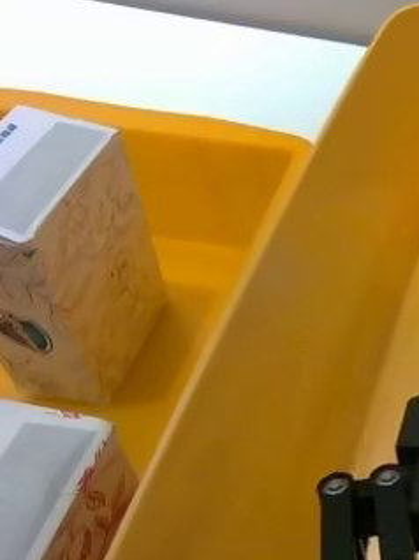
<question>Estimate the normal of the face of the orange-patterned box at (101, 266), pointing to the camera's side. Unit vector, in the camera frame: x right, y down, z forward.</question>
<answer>[0.92, 0.23, -0.33]</answer>
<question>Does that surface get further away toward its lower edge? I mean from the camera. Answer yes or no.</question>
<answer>Yes.</answer>
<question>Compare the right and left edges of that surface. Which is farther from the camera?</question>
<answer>Right.</answer>
